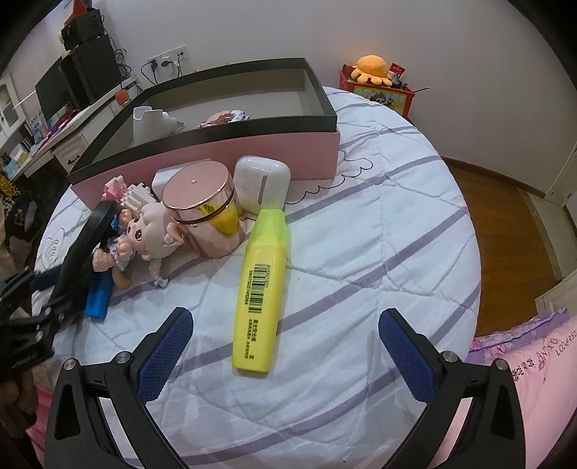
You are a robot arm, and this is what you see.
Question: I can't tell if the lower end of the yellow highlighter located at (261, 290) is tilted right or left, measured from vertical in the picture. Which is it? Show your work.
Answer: Ends: lower (250, 370); upper (274, 208)
Result: Left

